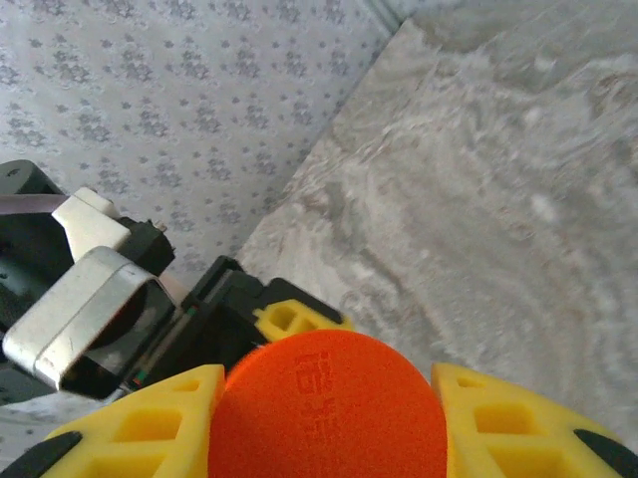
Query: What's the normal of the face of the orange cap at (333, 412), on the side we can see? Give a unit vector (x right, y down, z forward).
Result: (-0.01, -0.42, -0.91)
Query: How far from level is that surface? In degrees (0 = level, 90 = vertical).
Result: 45°
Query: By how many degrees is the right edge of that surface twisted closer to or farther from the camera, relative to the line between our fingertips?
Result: 0°
